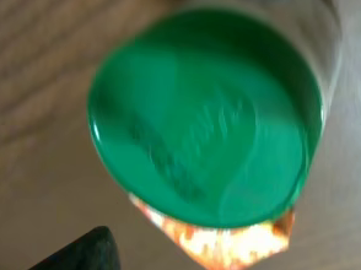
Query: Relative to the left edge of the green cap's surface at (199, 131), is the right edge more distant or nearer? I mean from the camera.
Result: nearer
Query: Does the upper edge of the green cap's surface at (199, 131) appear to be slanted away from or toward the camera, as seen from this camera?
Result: toward
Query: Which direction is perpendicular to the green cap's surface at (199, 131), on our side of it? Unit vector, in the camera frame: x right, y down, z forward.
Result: [-0.36, 0.46, -0.81]
